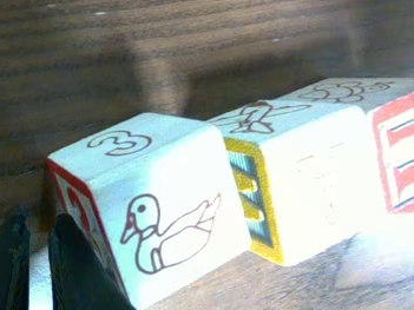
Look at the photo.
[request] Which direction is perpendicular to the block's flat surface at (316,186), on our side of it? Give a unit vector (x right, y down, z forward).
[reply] (0.57, 0.17, -0.81)
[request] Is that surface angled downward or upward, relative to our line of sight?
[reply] Down
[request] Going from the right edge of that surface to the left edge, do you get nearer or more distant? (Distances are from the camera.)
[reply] Nearer
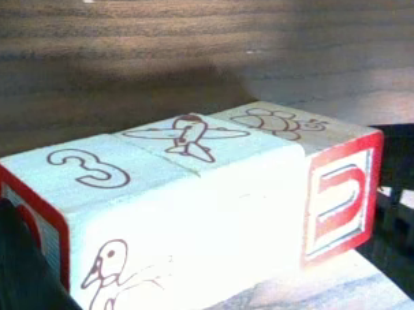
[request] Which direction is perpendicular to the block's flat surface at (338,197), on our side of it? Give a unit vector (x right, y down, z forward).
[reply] (0.74, 0.31, -0.60)
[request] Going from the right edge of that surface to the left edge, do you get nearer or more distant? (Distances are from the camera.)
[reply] Nearer
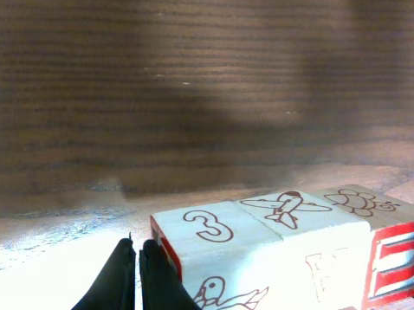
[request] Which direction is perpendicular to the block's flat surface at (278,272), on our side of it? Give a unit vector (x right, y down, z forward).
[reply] (0.46, 0.20, -0.87)
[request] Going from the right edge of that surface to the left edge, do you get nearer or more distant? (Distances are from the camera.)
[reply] Nearer
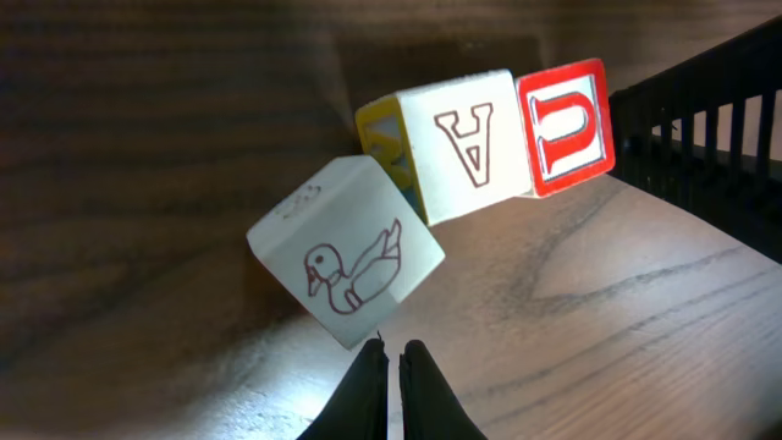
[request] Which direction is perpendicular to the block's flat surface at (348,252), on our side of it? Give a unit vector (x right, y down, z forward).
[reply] (0.31, 0.06, -0.95)
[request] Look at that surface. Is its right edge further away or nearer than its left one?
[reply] Further away
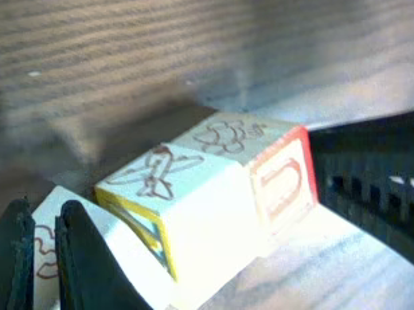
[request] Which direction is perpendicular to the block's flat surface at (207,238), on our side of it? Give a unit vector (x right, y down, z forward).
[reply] (0.73, 0.22, -0.65)
